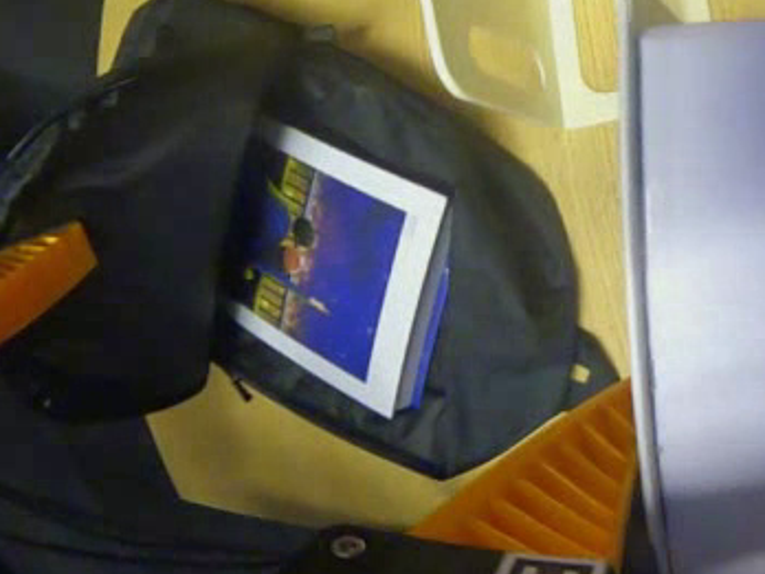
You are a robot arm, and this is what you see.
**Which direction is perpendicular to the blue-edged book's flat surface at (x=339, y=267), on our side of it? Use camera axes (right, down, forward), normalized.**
[-0.59, 0.19, -0.79]

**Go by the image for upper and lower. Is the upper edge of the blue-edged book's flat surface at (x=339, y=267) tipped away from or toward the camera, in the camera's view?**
Toward.

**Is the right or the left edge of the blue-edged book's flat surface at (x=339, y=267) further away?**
Left.

